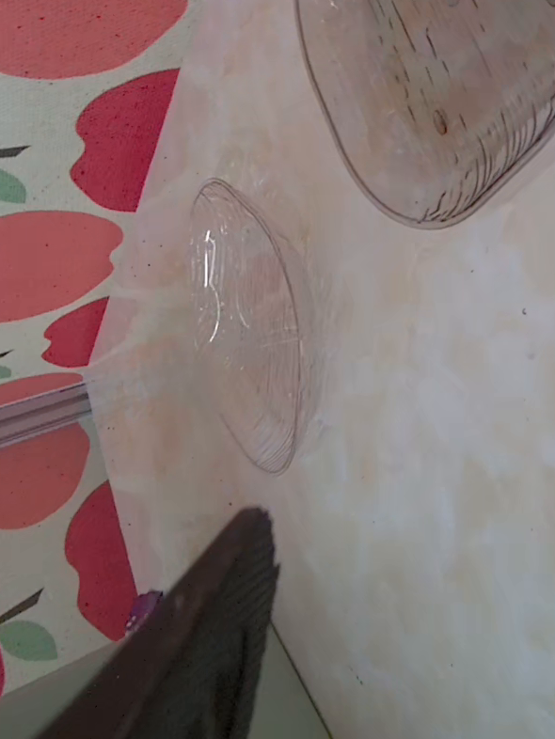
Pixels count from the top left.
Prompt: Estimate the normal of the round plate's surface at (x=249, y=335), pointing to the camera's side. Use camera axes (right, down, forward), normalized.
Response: (-0.88, 0.27, -0.39)

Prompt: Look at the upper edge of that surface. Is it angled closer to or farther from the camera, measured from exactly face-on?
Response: Closer

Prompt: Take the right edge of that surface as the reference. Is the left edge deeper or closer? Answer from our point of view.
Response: Deeper

